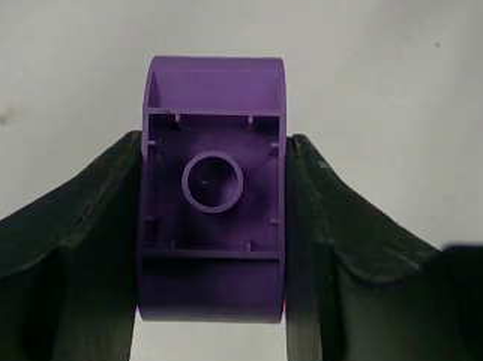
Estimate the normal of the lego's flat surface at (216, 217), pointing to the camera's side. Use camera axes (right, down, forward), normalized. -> (-0.01, -0.09, -1.00)
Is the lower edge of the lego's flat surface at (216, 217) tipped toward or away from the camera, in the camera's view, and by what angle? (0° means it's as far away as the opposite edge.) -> 1 degree toward
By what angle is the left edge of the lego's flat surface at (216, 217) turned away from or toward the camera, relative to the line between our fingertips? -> 1 degree away
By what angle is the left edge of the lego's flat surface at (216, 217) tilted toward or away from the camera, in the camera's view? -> 3 degrees away
